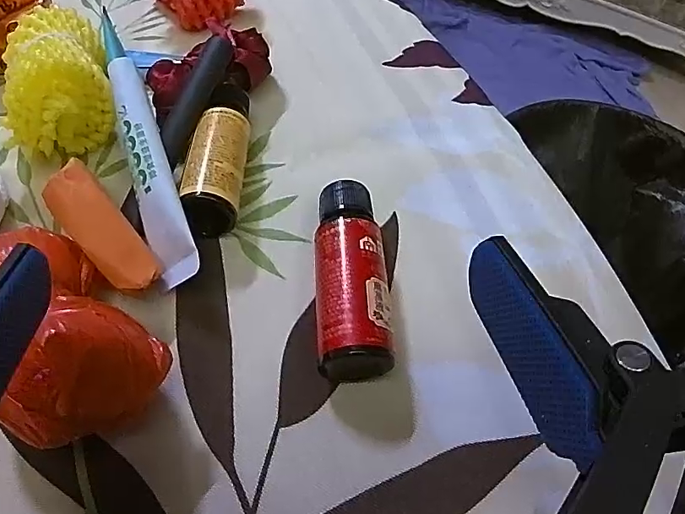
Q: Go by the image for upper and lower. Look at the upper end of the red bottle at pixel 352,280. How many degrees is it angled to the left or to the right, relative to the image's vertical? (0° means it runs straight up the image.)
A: 4° left
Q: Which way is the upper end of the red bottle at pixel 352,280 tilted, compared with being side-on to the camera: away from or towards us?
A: away
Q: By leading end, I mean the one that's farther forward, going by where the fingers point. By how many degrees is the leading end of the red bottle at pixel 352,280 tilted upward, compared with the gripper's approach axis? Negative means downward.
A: 24
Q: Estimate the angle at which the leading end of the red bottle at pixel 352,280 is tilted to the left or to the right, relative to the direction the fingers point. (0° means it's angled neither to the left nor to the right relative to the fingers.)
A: 4° right
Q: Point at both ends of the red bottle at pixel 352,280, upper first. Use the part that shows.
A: 344,180 and 358,380
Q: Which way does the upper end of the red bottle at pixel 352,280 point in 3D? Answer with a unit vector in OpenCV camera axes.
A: x=-0.06, y=-0.83, z=0.56
